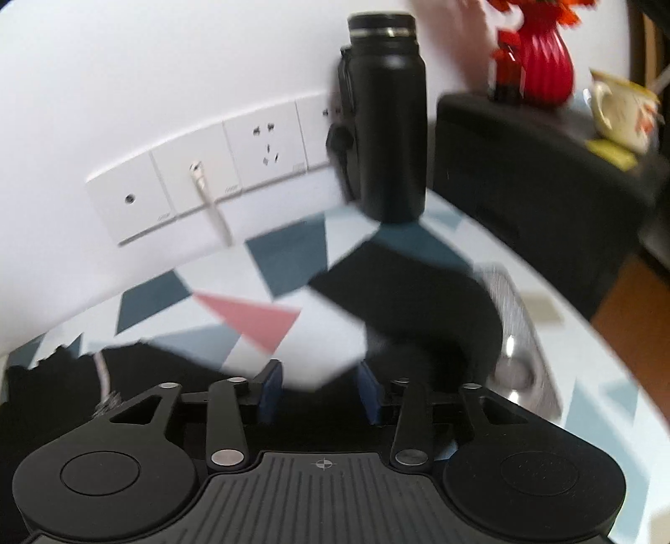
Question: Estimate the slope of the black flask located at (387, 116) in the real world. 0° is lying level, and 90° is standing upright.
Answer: 89 degrees

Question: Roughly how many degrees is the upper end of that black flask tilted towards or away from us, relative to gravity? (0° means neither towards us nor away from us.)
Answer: 0 degrees

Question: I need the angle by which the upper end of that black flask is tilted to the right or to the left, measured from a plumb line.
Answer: 1 degree right

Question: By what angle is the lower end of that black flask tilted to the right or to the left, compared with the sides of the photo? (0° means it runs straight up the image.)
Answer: 3 degrees right

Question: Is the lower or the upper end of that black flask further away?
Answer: Lower

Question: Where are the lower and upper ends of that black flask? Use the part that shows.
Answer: (390, 222) and (378, 12)

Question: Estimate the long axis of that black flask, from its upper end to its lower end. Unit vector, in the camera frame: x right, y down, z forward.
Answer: (0.10, 0.74, 0.66)

